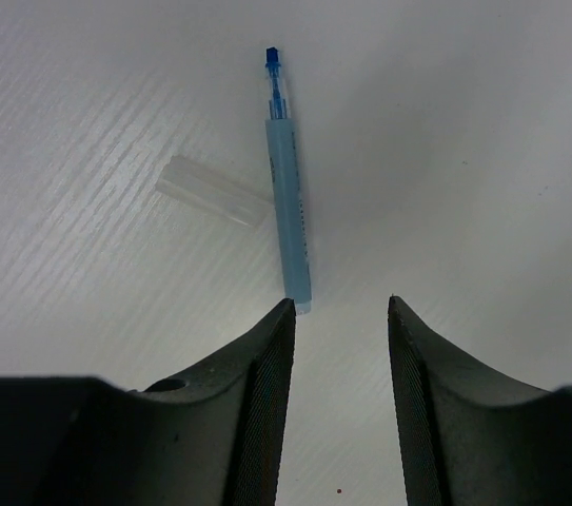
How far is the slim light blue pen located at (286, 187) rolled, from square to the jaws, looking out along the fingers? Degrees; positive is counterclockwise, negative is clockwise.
5
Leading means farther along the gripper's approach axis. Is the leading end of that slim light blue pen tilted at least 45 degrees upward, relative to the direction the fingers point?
yes
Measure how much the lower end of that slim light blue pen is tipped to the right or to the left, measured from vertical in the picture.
6 degrees right
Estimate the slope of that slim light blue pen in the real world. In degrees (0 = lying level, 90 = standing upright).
1 degree
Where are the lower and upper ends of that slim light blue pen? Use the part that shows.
(299, 313) and (272, 47)
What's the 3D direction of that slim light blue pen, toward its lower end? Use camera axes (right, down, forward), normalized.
x=0.11, y=0.96, z=0.24
